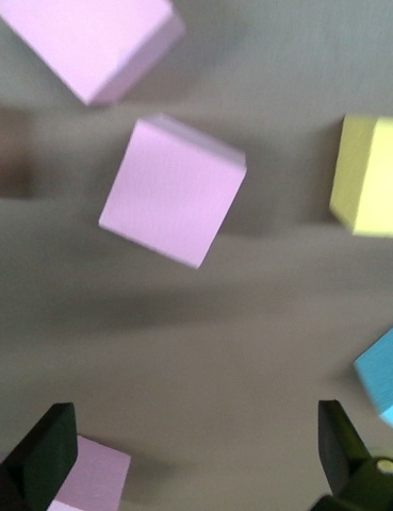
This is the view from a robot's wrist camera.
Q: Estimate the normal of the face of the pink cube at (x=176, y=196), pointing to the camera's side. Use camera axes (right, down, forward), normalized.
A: [-0.09, 0.35, -0.93]
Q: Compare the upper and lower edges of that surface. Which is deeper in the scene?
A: Lower
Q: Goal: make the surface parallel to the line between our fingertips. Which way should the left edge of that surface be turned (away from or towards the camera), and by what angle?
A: Turn it towards the camera by 2 degrees
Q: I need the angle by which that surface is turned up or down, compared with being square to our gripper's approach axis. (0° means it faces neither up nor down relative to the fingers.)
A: Down by 14 degrees
